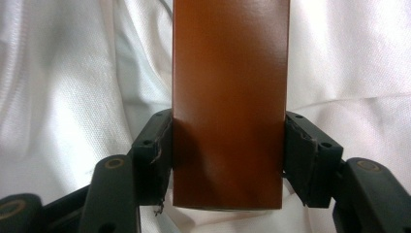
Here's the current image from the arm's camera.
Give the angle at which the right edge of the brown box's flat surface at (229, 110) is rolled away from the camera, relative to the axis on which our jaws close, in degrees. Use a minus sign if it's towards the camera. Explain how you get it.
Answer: Normal (right, down, forward): x=-0.06, y=0.06, z=-1.00
Line between the fingertips: x=1.00, y=0.01, z=0.01
Result: -4
